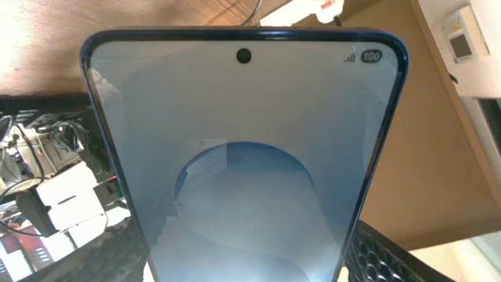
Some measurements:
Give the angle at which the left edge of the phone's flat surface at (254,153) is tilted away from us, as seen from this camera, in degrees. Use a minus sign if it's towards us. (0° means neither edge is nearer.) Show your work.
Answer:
Normal (right, down, forward): x=0.01, y=0.47, z=-0.88
Result: -1
